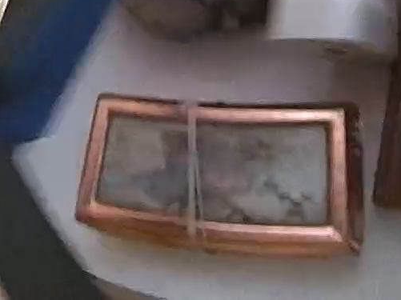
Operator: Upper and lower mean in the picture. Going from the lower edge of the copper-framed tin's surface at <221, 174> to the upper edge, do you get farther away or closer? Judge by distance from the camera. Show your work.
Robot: Normal (right, down, forward): [-0.30, -0.23, -0.92]
Result: Farther away.
